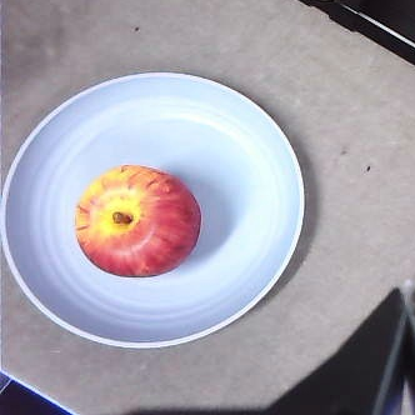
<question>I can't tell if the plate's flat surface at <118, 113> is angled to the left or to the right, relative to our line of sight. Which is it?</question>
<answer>Left.</answer>
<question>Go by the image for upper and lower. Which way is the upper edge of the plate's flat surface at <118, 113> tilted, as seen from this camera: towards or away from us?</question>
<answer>Away.</answer>
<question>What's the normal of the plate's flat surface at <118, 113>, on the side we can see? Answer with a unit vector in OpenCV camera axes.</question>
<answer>[-0.13, -0.26, -0.96]</answer>
